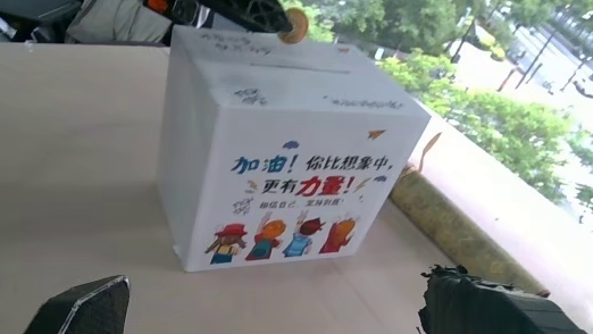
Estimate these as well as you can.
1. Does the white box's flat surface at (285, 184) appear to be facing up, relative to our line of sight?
no
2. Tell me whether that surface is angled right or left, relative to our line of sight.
right
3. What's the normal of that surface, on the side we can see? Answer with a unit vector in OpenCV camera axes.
x=0.39, y=0.49, z=-0.78
